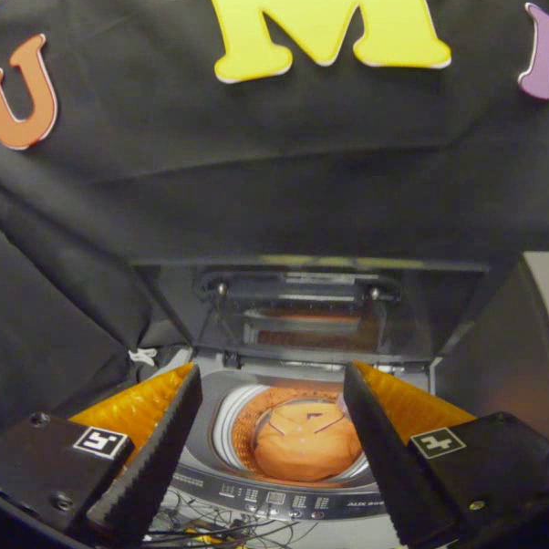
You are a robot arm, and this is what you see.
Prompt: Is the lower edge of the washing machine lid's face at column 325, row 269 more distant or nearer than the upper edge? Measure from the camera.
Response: more distant

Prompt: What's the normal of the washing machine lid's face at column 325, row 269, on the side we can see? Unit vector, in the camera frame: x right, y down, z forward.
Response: x=-0.17, y=0.70, z=-0.69

